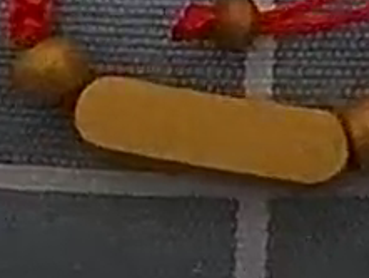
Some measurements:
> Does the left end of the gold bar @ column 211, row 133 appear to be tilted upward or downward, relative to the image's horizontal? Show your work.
Ends: left column 74, row 105; right column 349, row 155
Result: up
